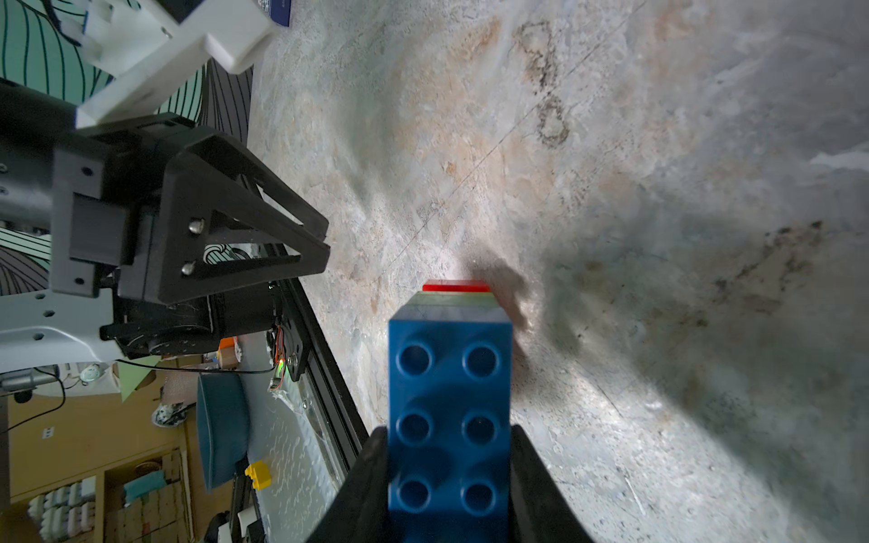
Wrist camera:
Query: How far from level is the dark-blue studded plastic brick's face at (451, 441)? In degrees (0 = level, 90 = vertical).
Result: 43 degrees.
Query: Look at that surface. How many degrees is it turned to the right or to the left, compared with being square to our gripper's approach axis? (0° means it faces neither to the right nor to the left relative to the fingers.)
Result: Left by 4 degrees.
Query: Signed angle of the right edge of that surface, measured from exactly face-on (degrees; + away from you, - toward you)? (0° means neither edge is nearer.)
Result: -2
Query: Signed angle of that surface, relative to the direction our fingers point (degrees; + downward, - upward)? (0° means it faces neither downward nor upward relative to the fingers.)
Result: -28
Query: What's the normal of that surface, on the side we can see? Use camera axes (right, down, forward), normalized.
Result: [-0.08, -0.02, -1.00]
